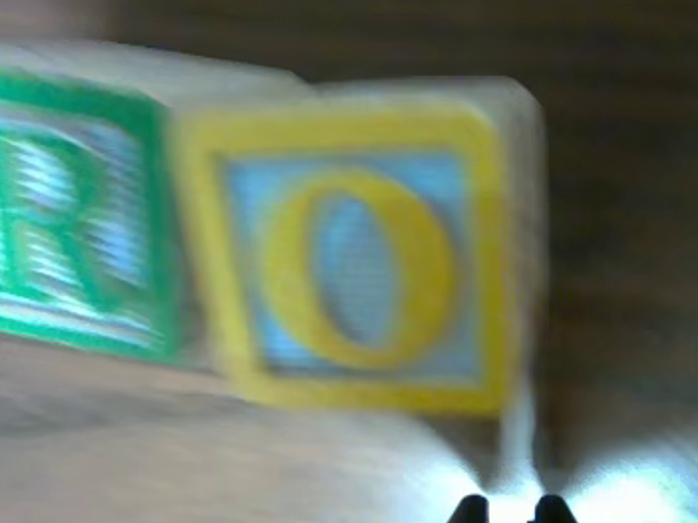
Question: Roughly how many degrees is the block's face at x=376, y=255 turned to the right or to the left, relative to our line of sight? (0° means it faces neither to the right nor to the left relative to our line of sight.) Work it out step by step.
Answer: Normal (right, down, forward): (-0.35, 0.27, -0.90)
Result: Left by 19°.

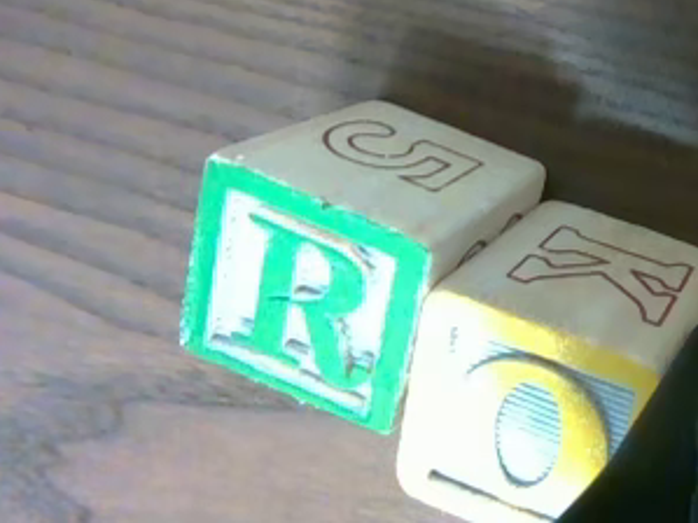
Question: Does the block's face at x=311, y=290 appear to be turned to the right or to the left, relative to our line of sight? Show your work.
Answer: Normal (right, down, forward): (-0.59, 0.36, -0.72)
Result: Left.

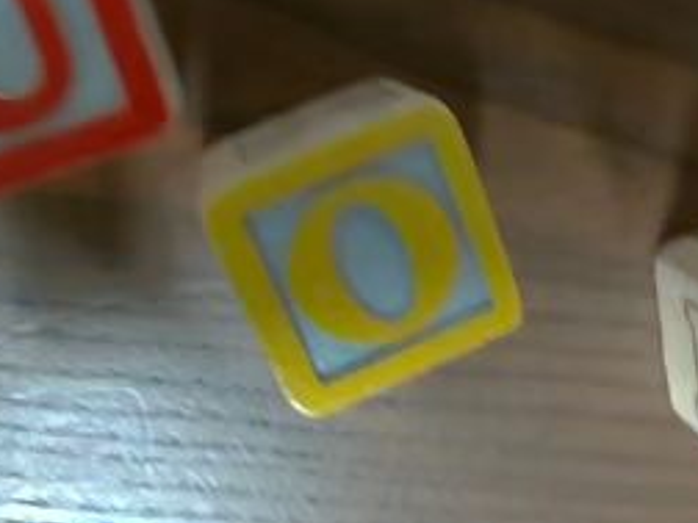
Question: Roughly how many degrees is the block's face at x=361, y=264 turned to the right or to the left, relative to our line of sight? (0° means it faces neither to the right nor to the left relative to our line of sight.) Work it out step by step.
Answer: Normal (right, down, forward): (0.14, 0.24, -0.96)
Result: Right by 9°.

